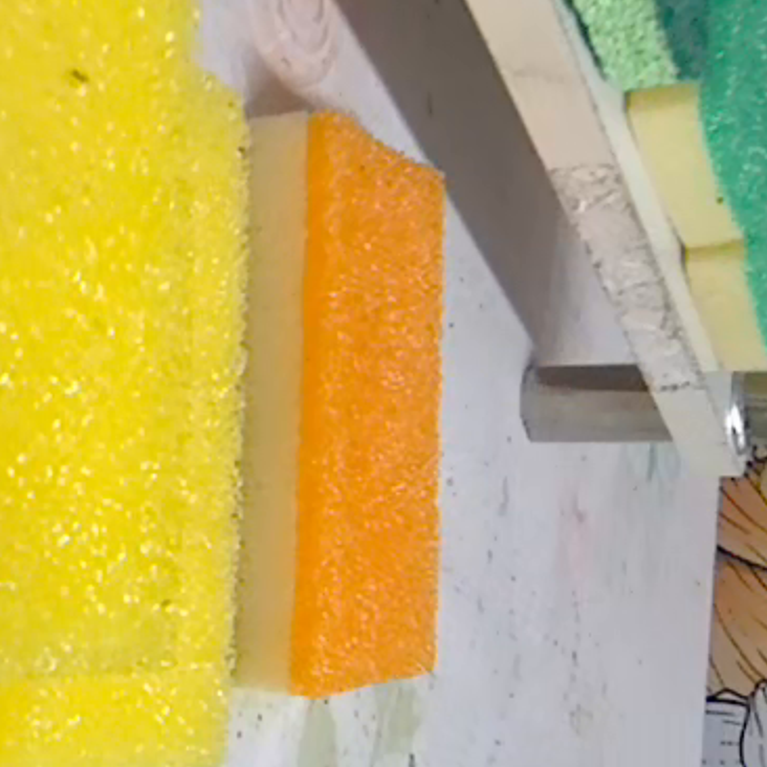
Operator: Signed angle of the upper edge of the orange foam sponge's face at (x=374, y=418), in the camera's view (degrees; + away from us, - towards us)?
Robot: 0
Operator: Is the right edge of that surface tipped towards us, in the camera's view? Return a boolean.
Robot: False
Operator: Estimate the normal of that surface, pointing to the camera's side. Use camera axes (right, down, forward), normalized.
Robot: (0.92, -0.01, -0.40)
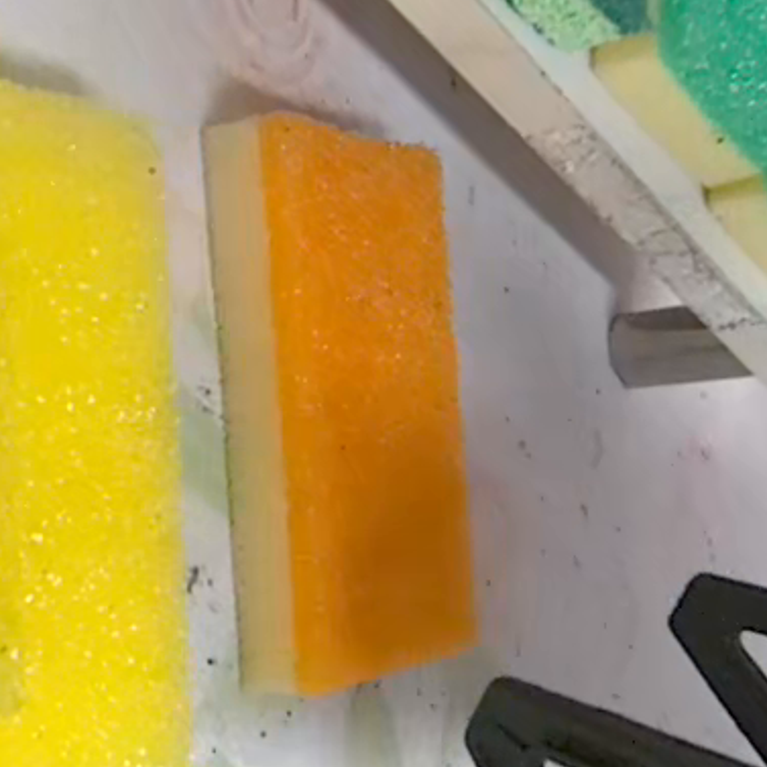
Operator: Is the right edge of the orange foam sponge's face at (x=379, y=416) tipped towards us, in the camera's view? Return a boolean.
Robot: False
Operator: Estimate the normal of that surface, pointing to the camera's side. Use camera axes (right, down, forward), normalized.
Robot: (0.82, -0.10, -0.56)
